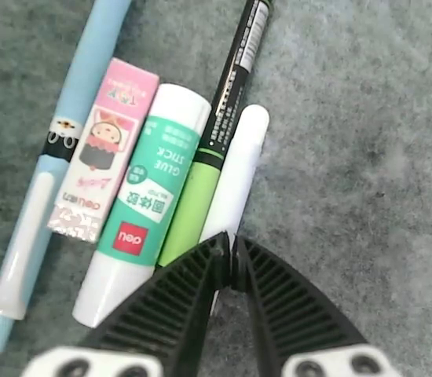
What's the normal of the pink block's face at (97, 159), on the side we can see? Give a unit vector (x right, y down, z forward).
(0.04, -0.05, -1.00)

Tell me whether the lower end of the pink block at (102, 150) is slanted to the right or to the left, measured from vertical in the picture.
To the left

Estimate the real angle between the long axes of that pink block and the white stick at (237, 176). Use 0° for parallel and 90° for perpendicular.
1°

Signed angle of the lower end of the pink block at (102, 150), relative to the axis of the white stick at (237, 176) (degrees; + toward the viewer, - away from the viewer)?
0

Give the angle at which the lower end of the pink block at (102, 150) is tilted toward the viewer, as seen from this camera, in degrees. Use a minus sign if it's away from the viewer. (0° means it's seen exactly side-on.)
4

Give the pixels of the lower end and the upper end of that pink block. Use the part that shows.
(71, 237) and (133, 65)

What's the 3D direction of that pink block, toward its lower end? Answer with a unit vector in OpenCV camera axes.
(-0.31, 0.95, -0.06)

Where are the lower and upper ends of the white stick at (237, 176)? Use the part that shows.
(215, 246) and (258, 105)

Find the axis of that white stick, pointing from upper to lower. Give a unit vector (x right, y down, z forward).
(-0.30, 0.95, -0.05)

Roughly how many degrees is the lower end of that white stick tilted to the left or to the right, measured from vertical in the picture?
17° to the left

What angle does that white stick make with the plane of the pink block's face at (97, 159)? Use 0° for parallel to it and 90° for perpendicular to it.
0°

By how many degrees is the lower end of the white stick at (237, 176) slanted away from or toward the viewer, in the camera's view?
6° toward the viewer

